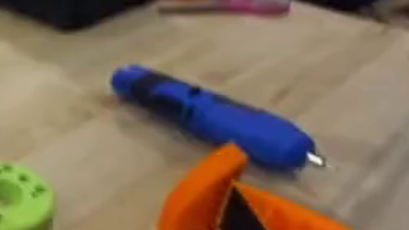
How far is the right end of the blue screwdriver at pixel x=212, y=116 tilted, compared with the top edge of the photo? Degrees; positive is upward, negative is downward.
-24
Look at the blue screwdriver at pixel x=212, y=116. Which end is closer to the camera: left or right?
The right end.
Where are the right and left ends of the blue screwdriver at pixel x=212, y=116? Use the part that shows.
x=324, y=165 and x=113, y=73
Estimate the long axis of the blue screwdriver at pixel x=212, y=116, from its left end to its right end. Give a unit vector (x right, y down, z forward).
(0.82, 0.40, -0.40)
